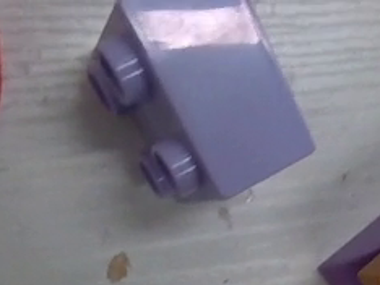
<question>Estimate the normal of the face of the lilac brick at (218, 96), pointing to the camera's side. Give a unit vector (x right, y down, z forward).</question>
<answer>(0.23, -0.12, -0.97)</answer>
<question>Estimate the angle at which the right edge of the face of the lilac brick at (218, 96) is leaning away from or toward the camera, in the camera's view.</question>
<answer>16 degrees away from the camera.</answer>
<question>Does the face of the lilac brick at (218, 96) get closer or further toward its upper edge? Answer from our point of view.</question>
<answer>Further.</answer>
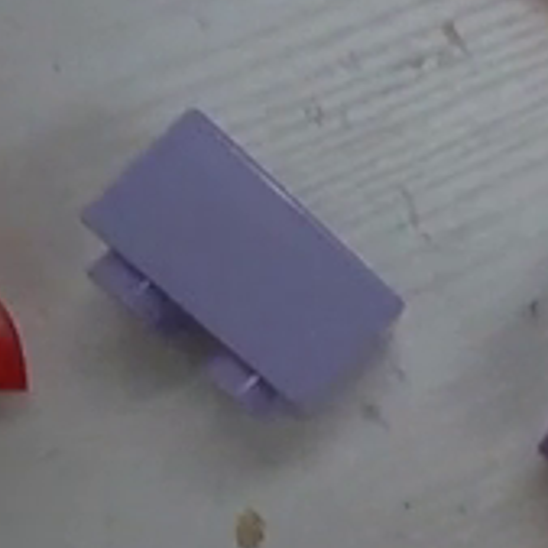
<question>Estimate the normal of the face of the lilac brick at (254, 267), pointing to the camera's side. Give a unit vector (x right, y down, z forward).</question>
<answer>(-0.05, -0.17, -0.98)</answer>
